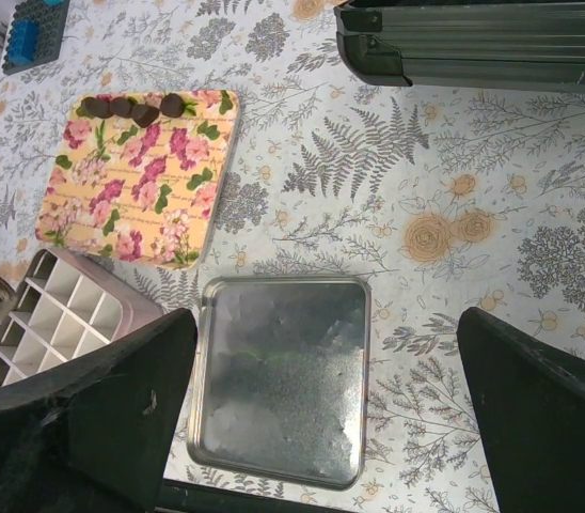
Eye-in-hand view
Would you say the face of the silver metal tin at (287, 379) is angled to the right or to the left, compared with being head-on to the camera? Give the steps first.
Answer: Normal (right, down, forward): x=-0.48, y=-0.21, z=-0.85
Result: to the left
